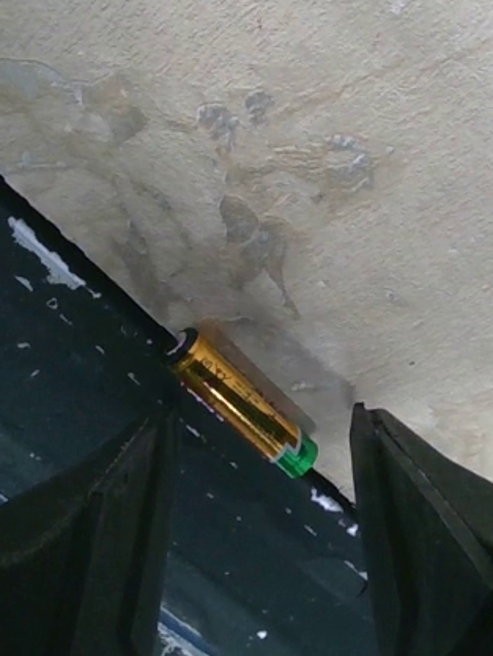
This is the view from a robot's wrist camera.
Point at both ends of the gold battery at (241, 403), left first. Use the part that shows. (175, 340) and (309, 467)
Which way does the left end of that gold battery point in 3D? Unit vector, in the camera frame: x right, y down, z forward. x=-0.67, y=-0.67, z=-0.32
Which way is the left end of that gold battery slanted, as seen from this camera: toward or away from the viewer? toward the viewer
